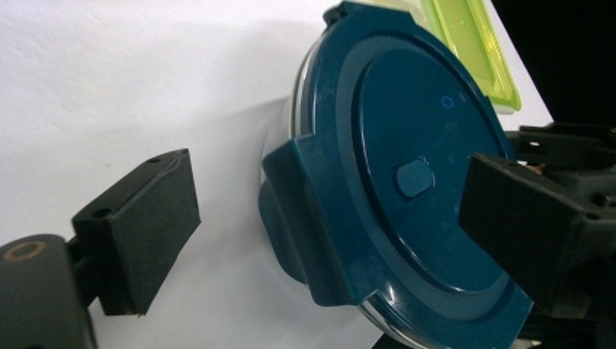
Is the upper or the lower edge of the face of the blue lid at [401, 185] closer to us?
the lower edge
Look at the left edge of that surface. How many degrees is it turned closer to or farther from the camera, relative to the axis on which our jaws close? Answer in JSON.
{"direction": "closer", "degrees": 35}
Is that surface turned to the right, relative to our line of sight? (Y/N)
Y
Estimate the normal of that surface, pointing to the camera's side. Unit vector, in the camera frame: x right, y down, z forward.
(0.57, -0.29, -0.77)
